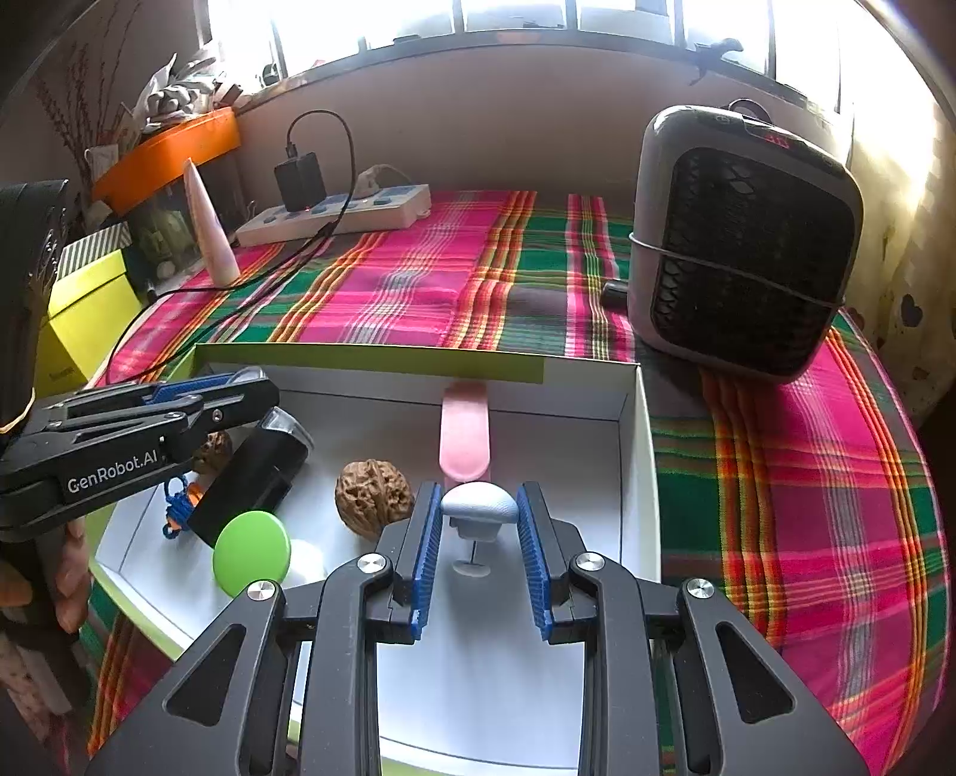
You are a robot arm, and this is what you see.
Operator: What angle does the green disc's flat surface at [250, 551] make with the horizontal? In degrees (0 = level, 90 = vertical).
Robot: 2 degrees
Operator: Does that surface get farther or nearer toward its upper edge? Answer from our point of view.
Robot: farther
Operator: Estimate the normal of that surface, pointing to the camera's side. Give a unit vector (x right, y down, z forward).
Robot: (-0.05, -0.69, -0.72)
